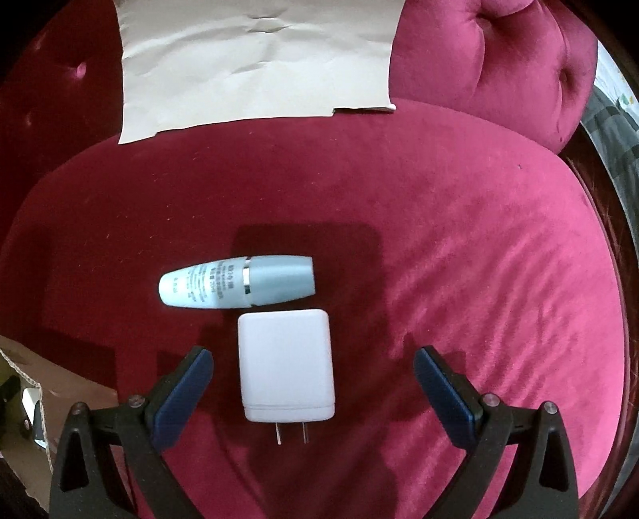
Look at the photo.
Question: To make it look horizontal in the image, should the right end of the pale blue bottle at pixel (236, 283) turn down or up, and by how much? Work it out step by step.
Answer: Ends: right (314, 276); left (158, 291)
Result: turn it down by 6°

